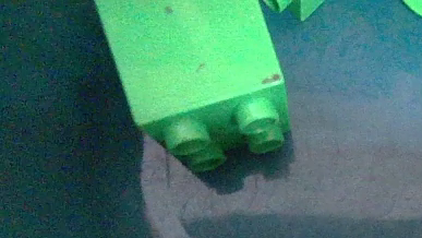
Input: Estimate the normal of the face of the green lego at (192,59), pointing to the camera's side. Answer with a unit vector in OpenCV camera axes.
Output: x=-0.20, y=-0.31, z=-0.93
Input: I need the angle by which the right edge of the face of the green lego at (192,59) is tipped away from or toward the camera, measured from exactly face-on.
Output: toward the camera by 14°
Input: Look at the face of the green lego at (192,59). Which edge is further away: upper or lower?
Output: the upper edge
